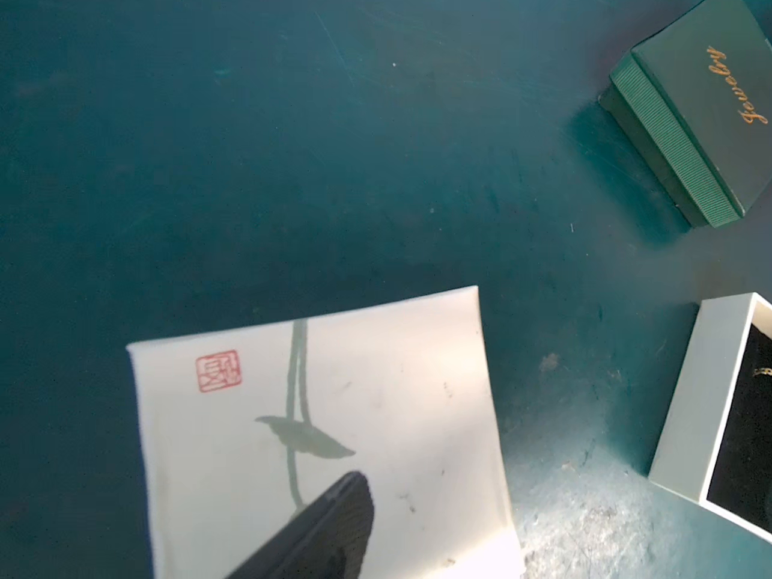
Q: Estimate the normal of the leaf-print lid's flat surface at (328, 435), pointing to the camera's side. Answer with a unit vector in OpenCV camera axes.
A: [0.02, -0.08, -1.00]
